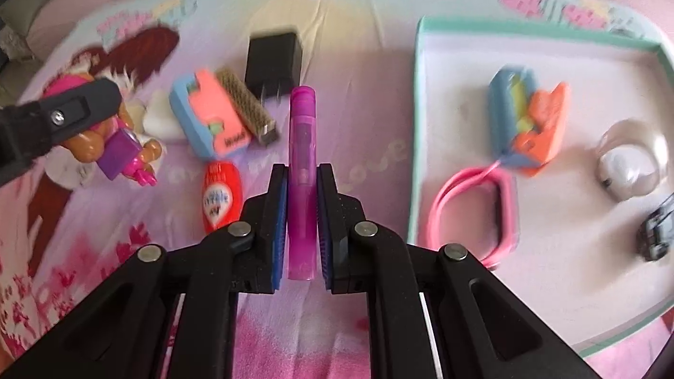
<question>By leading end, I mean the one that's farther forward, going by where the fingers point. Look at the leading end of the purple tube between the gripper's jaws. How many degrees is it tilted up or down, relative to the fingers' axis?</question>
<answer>49° up.</answer>
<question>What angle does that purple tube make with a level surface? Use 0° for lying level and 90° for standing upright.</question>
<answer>13°.</answer>
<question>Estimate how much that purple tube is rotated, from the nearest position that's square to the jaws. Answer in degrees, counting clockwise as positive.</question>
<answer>1</answer>
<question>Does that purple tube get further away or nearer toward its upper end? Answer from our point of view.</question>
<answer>Further away.</answer>
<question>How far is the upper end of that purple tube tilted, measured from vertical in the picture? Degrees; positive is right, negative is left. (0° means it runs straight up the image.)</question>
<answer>1</answer>
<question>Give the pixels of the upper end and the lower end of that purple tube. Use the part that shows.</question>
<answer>x=303, y=86 and x=301, y=280</answer>
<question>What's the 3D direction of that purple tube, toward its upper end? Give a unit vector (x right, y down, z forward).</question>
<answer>x=-0.03, y=-0.99, z=0.14</answer>
